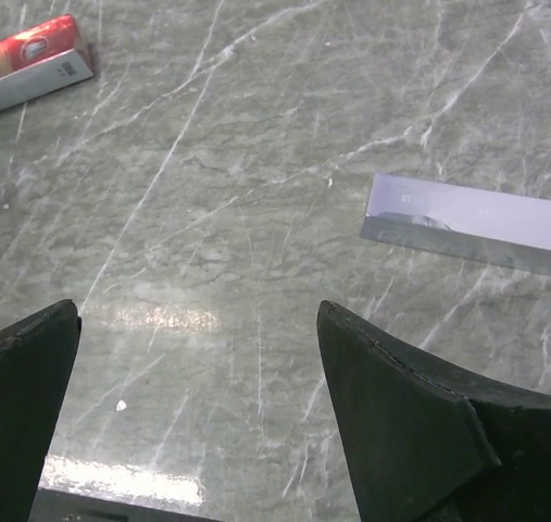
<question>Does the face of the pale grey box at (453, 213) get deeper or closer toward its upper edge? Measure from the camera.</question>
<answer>Deeper.</answer>
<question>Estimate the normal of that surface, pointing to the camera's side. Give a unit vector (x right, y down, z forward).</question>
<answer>(-0.07, -0.27, -0.96)</answer>
